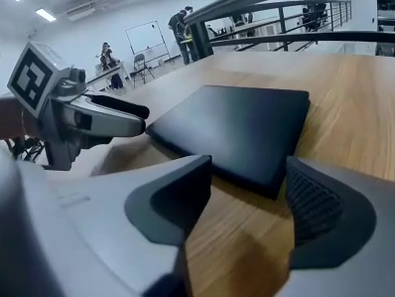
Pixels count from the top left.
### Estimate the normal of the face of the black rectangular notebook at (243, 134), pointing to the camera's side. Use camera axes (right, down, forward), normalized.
x=-0.40, y=-0.64, z=-0.66

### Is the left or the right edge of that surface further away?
Left.

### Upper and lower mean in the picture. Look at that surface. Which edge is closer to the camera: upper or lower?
Lower.

